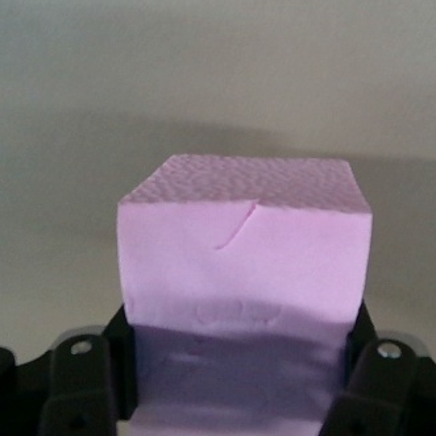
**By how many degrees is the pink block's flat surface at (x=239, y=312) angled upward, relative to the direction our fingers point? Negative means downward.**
-6

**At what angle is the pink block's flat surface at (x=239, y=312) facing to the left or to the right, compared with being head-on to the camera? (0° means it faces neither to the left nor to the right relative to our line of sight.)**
5 deg left

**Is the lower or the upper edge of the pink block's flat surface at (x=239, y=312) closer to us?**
upper

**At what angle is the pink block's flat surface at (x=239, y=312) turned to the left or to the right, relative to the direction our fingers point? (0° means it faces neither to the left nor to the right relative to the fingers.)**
0 deg

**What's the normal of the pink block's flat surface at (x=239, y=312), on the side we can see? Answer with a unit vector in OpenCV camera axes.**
[-0.11, 0.37, -0.92]

